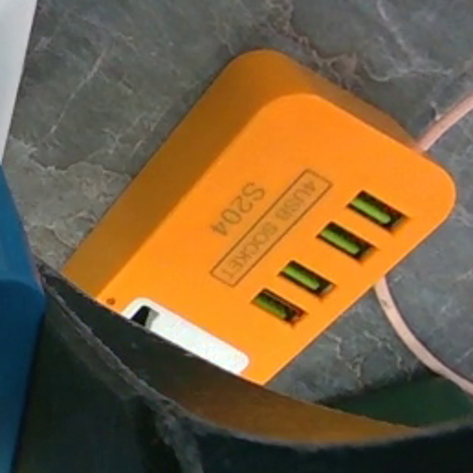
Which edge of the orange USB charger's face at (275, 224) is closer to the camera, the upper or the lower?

The upper edge

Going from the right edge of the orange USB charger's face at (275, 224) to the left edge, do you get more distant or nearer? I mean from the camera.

Nearer

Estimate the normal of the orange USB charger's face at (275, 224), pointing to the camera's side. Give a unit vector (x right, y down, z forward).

(0.21, 0.49, -0.85)

